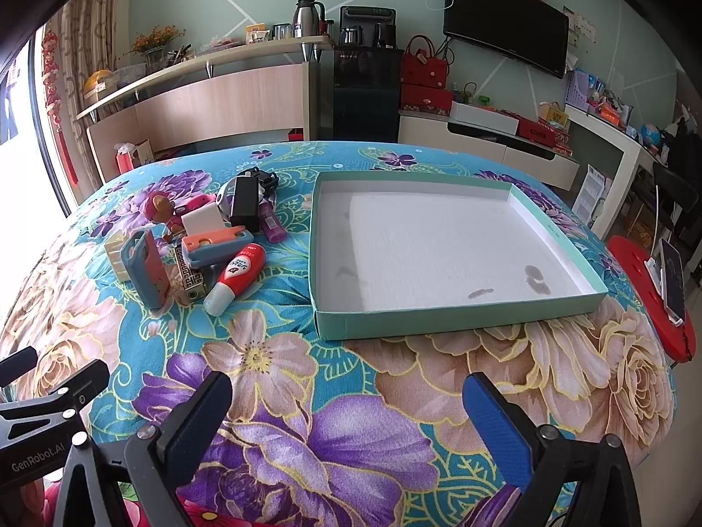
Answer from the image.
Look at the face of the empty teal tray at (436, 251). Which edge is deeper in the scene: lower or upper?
Upper.
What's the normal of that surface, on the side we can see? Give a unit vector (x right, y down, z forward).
x=0.01, y=-0.75, z=-0.66
